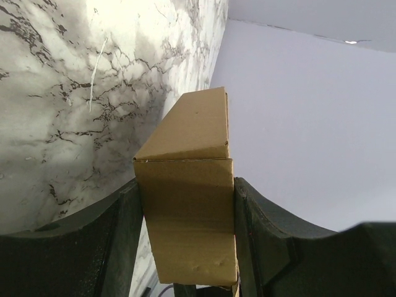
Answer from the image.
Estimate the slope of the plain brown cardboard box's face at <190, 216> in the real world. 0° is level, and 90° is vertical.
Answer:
86°
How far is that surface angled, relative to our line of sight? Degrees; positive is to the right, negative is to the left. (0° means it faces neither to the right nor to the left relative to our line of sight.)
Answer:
-9
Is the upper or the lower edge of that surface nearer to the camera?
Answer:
upper
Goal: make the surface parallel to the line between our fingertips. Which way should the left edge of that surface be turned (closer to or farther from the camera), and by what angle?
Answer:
turn it closer to the camera by 6°
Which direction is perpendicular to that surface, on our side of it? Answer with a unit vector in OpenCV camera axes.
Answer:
x=-0.11, y=0.35, z=-0.93
